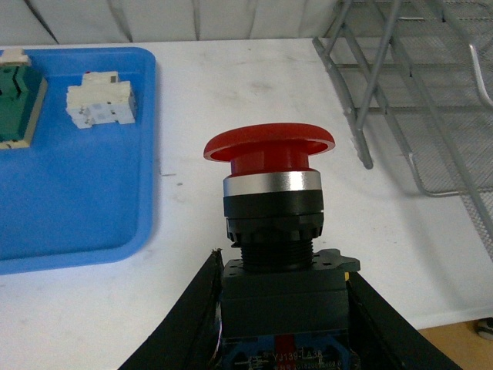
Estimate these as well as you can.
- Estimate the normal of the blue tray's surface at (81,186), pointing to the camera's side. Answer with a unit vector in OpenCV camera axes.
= x=0.10, y=-0.52, z=-0.85
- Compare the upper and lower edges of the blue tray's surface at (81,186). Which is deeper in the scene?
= Upper
